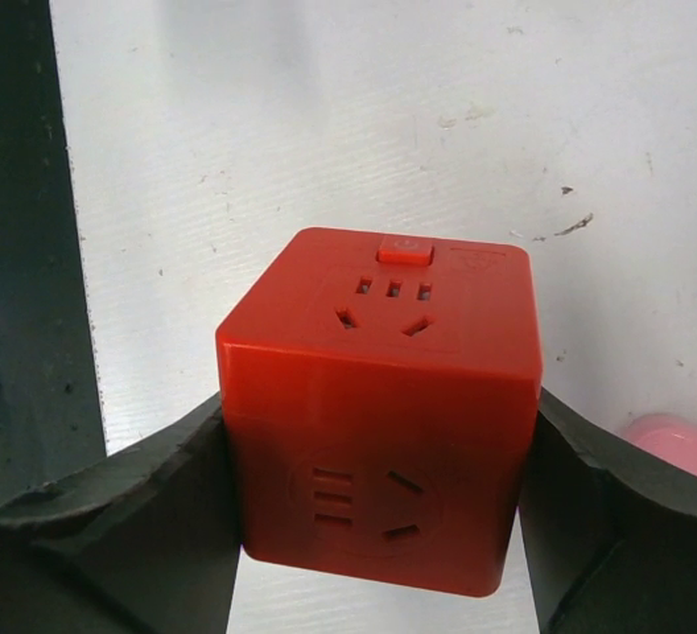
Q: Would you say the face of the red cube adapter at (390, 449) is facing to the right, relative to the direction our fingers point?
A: No
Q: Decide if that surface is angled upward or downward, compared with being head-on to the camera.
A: Downward
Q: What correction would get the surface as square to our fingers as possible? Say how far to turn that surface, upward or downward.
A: Turn it 26 degrees downward
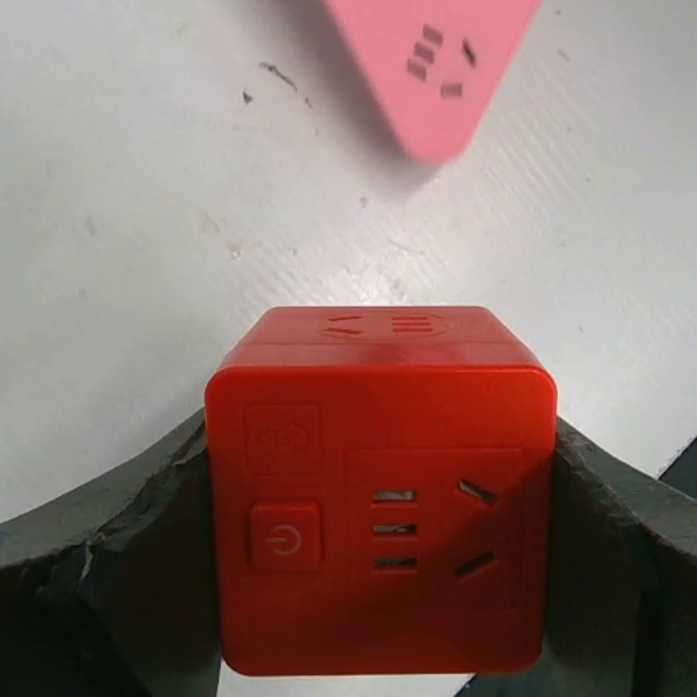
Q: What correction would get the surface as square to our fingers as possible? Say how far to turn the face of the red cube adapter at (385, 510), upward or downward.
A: Turn it 45 degrees downward
